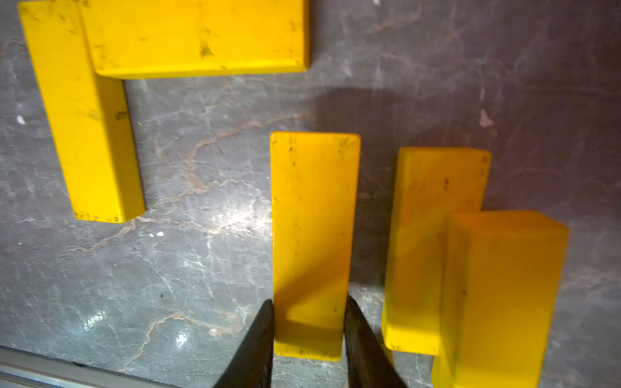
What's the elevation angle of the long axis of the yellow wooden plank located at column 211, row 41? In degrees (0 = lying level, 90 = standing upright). 1 degree
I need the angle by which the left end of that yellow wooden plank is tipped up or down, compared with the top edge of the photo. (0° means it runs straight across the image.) 2 degrees down
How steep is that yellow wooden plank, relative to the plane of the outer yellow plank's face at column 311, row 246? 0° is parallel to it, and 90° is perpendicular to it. 6 degrees
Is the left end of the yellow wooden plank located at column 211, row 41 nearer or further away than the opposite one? further away
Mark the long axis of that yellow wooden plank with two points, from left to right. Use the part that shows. column 85, row 45 and column 308, row 39
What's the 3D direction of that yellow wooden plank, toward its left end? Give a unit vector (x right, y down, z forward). (-0.99, -0.07, 0.13)
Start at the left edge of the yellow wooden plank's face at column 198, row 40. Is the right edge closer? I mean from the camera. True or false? true
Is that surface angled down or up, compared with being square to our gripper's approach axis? up
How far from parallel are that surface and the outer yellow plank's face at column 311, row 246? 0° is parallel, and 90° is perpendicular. 6 degrees
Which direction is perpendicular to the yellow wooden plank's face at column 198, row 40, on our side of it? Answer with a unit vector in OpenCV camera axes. (-0.13, 0.19, -0.97)
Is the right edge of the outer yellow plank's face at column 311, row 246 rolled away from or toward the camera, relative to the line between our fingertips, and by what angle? 3 degrees toward the camera
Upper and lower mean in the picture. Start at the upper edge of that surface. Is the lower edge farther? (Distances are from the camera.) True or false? true
